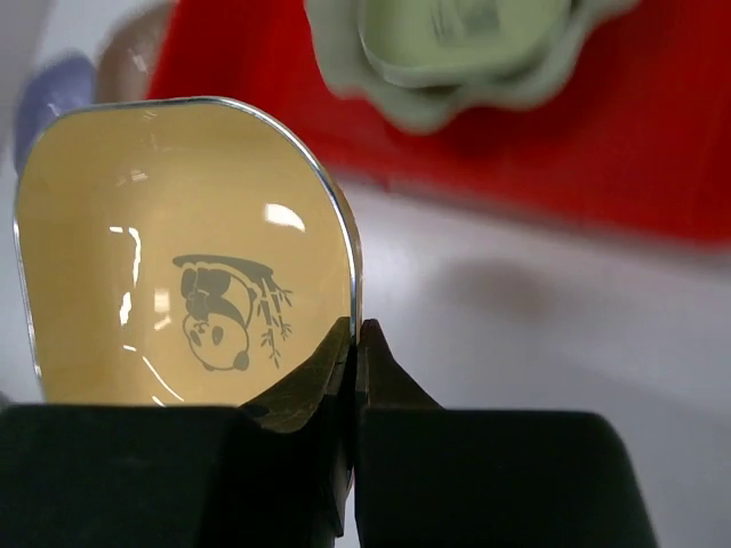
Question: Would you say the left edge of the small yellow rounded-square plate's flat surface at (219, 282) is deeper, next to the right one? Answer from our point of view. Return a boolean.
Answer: True

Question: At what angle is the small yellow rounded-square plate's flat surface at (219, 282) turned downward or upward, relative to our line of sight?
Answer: Down by 12°

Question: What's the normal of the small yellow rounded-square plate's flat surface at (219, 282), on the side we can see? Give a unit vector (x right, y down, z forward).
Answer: [-0.35, 0.15, -0.92]

